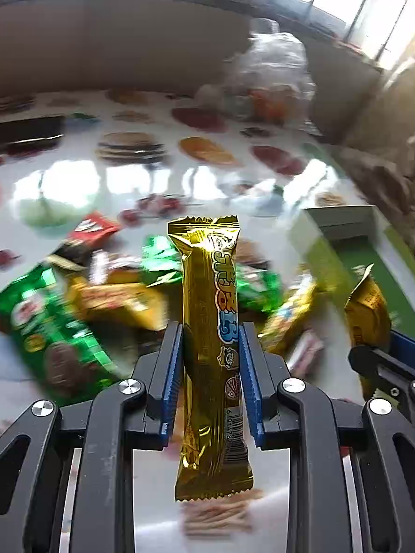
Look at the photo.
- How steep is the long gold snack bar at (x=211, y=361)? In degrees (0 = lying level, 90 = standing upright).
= 15 degrees
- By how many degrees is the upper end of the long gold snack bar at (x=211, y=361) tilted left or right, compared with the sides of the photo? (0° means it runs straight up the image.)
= left by 3 degrees
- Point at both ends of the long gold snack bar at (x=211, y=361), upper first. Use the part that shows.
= (x=204, y=216) and (x=218, y=503)
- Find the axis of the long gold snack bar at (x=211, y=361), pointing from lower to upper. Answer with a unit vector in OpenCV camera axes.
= x=-0.05, y=-0.95, z=0.31
